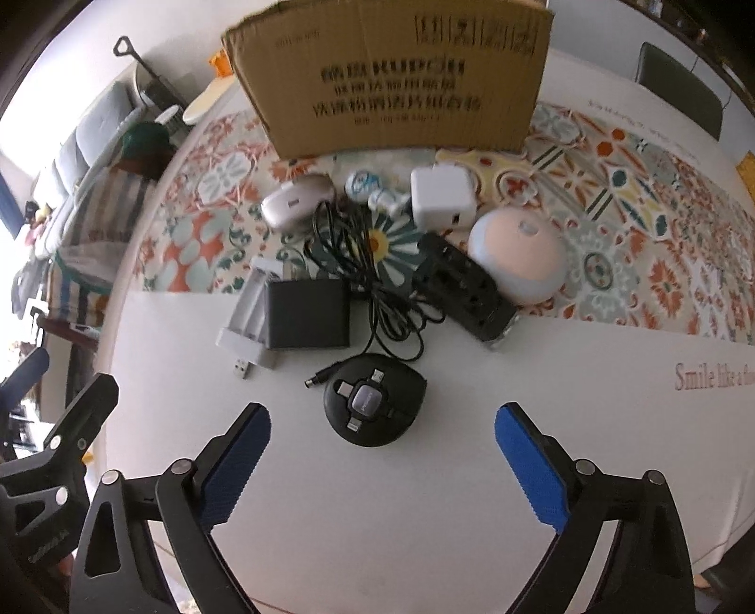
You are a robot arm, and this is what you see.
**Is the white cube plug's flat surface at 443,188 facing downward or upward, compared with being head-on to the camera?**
upward

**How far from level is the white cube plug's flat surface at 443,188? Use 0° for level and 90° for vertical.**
4 degrees

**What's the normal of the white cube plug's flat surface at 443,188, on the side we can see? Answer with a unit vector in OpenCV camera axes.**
x=-0.19, y=-0.30, z=-0.94

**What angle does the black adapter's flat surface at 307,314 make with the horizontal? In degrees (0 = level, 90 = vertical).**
15 degrees

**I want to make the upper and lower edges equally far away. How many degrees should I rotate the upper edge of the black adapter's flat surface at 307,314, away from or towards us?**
turn it towards us by 6 degrees

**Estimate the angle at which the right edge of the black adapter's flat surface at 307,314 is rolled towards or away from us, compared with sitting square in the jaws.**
away from us by 3 degrees

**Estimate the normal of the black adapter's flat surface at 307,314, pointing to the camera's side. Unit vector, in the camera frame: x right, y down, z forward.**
x=0.03, y=-0.13, z=-0.99

